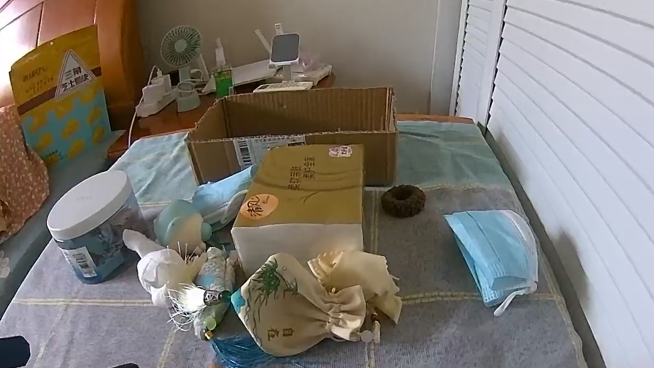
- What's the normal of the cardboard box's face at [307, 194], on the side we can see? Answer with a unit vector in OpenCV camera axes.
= x=-0.07, y=-0.85, z=-0.52
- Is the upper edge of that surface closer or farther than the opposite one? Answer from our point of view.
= Farther
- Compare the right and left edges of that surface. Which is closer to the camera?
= The right edge
